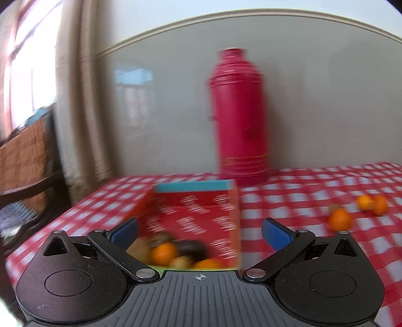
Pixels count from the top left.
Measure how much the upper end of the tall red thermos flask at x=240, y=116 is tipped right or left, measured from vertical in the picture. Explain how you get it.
Ends: upper x=231, y=48; lower x=244, y=186
Result: left by 5°
